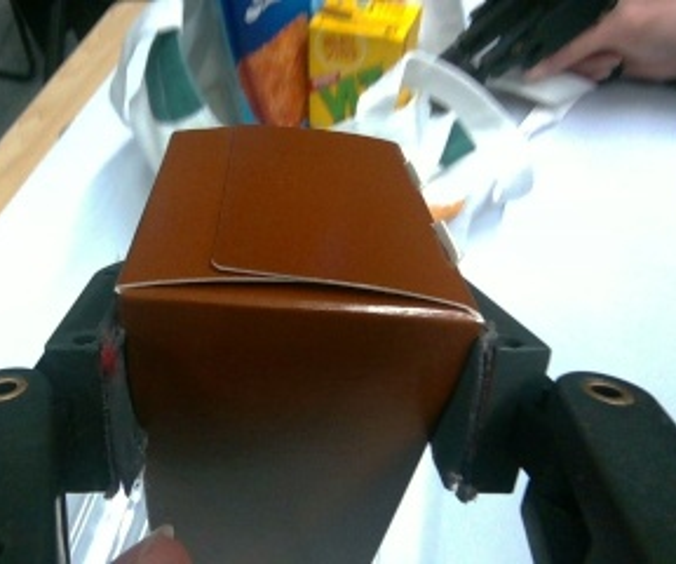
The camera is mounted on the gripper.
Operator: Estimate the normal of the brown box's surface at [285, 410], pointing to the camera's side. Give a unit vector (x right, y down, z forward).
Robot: x=0.13, y=0.55, z=-0.82
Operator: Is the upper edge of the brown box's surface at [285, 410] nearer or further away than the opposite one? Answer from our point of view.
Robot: Nearer
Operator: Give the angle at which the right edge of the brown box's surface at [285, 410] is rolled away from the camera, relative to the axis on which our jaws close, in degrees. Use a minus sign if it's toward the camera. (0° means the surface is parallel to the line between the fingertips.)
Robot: -3
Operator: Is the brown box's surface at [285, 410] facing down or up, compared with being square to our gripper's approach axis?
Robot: Down
